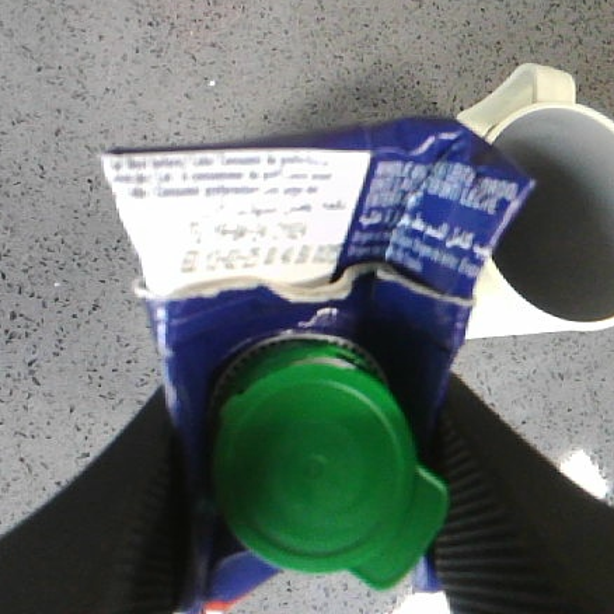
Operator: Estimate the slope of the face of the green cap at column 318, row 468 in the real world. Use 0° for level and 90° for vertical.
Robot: 18 deg
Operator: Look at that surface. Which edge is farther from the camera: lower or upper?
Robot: Lower
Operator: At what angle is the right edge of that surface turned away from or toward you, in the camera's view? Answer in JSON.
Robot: {"direction": "away", "degrees": 5}
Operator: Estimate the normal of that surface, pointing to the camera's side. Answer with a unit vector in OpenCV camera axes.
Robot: (0.06, 0.16, -0.99)
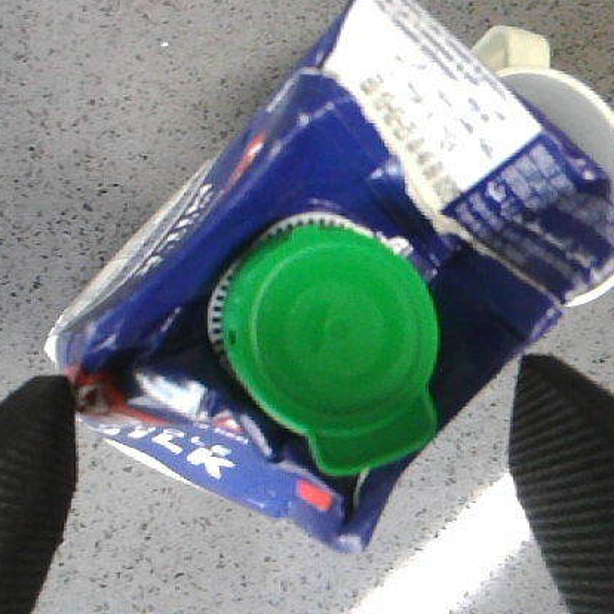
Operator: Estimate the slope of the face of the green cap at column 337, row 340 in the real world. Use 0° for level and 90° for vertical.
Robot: 4 deg
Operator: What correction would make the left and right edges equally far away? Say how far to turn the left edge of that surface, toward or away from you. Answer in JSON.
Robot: {"turn": "away", "degrees": 14}
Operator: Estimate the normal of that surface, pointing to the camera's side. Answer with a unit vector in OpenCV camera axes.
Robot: (0.20, -0.04, -0.98)
